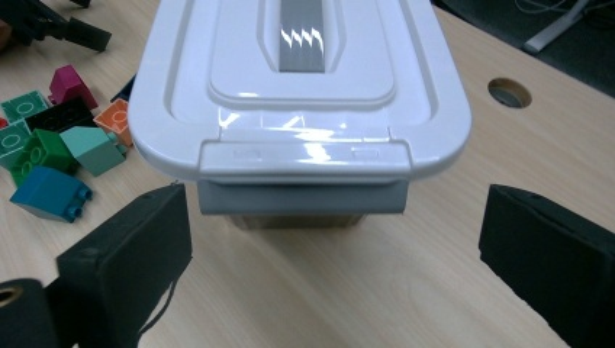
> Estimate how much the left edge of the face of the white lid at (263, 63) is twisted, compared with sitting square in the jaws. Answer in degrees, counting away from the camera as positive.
-3
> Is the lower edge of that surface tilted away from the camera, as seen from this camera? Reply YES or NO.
NO
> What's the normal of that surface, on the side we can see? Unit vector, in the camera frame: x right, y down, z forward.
(0.07, -0.53, -0.85)
